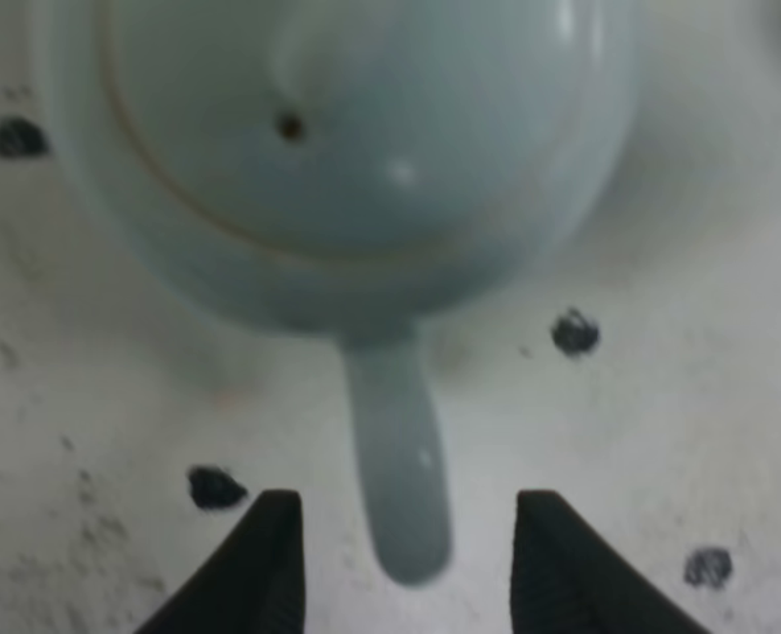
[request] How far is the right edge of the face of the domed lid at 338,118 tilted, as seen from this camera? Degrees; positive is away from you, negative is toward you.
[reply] 1
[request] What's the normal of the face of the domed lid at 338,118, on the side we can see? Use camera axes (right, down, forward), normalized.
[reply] x=0.09, y=0.17, z=-0.98
